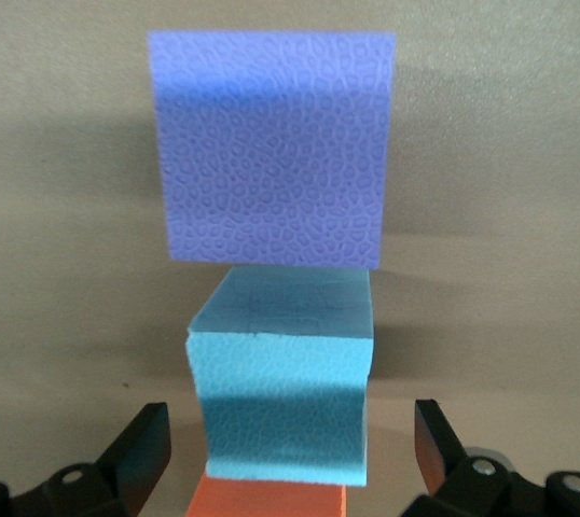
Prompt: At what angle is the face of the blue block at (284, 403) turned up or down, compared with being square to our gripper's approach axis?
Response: 13° down

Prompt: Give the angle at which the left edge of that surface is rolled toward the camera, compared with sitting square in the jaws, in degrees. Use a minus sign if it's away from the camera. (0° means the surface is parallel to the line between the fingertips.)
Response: -6

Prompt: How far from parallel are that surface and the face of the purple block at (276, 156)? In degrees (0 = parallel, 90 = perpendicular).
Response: 3°

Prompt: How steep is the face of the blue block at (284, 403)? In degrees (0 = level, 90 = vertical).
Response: 1°

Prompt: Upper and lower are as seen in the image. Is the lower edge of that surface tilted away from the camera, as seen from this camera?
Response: yes

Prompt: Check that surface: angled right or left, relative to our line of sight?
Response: left

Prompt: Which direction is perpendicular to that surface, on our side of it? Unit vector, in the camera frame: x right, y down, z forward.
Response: x=-0.16, y=0.33, z=-0.93

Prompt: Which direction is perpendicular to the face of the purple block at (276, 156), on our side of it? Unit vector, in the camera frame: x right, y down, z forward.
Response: x=-0.16, y=0.38, z=-0.91

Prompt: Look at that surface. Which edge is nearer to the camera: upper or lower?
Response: the upper edge

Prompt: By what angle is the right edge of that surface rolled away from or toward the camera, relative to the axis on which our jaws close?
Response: 6° toward the camera

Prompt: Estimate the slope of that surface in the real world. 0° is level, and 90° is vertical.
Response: 3°

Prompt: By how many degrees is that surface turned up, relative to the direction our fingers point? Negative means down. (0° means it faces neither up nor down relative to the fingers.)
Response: -16

